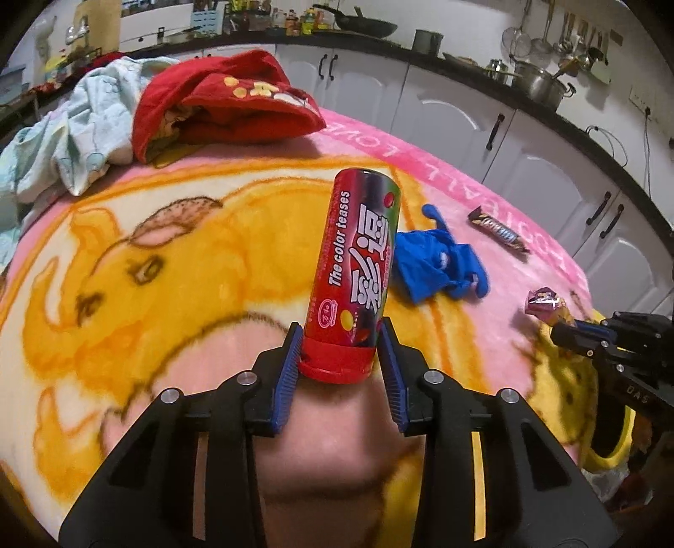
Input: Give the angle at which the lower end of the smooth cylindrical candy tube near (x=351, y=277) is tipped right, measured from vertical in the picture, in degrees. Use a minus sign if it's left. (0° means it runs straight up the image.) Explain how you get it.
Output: Ends: lower (x=333, y=384); upper (x=367, y=168)
Result: -9
